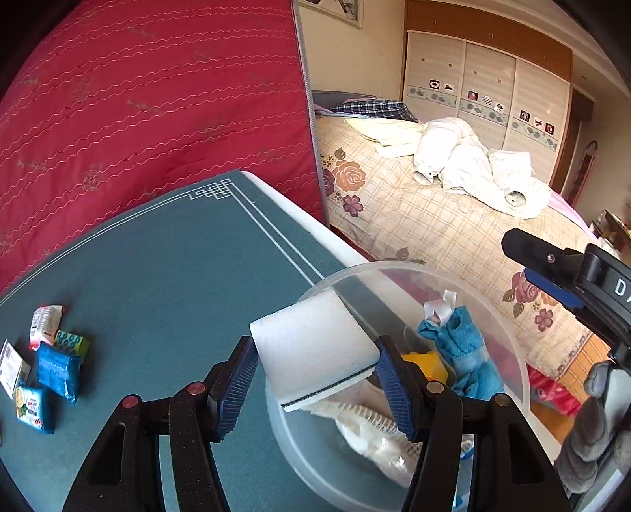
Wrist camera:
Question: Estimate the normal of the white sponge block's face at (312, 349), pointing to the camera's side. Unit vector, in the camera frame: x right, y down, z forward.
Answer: x=-0.05, y=-0.72, z=-0.69

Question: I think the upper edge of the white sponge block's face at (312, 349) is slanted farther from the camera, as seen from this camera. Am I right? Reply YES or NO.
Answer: YES

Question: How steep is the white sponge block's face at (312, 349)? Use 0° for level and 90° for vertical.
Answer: 6 degrees

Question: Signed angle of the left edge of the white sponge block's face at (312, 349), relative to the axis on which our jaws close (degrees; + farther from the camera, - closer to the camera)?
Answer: 4

